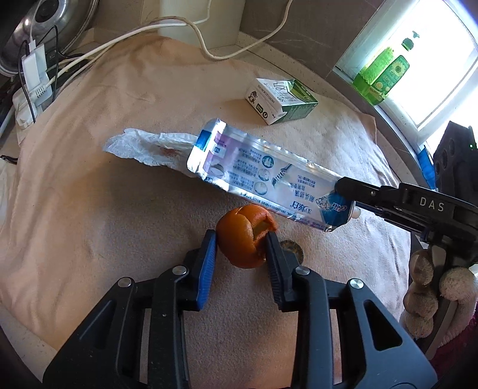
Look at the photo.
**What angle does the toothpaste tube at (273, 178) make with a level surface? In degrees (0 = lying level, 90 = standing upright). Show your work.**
Ends: right (349, 218); left (195, 141)
Axis, left to right (right, down, forward): [0.90, 0.41, 0.17]
Up: [0.34, -0.42, -0.84]
Result: 0°.

